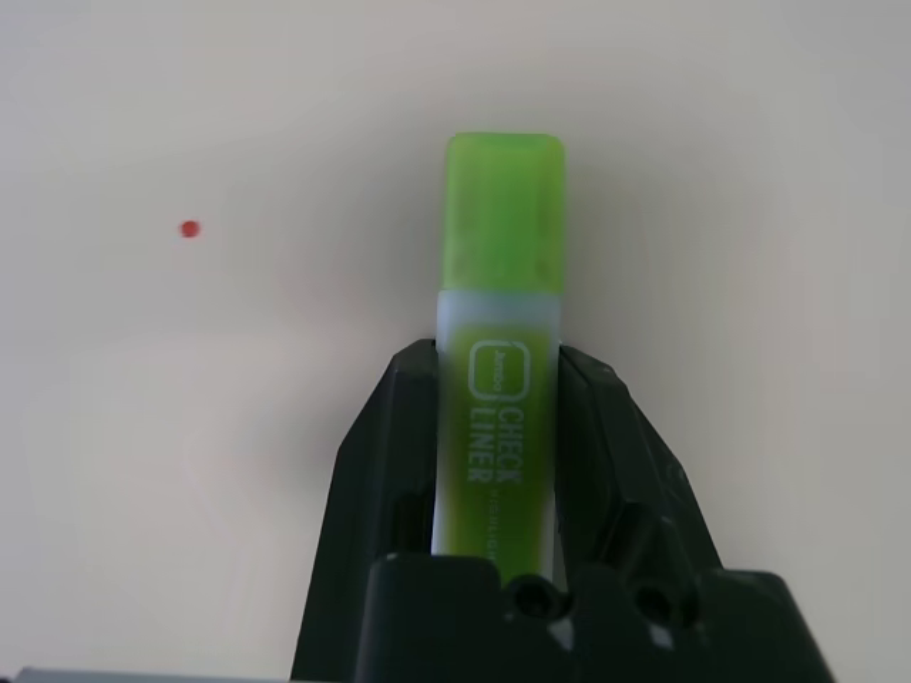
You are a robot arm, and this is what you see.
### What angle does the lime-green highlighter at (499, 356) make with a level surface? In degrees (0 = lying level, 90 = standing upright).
2 deg.

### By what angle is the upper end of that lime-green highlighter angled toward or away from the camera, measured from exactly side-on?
1 deg away from the camera.

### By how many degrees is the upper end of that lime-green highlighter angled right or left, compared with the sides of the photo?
2 deg right.

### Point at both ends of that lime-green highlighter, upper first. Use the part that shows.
(506, 133) and (492, 582)

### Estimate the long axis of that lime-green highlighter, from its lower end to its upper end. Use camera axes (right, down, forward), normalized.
[0.03, -1.00, 0.04]

